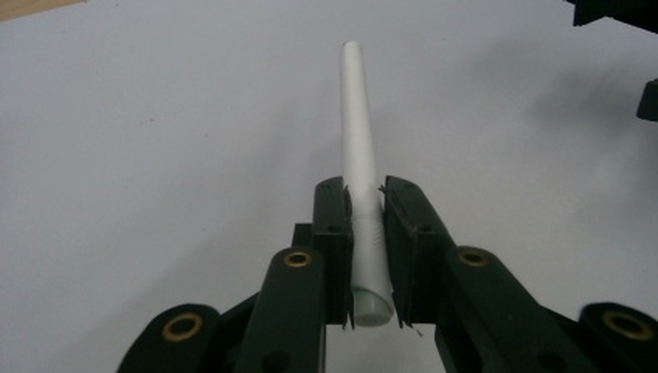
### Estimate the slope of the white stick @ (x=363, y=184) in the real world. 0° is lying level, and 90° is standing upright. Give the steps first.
Ends: upper (x=350, y=42); lower (x=376, y=325)
Axis, lower to upper (right, down, forward): [-0.01, -0.79, 0.61]
Up: [0.07, -0.60, -0.80]
Result: 1 deg.

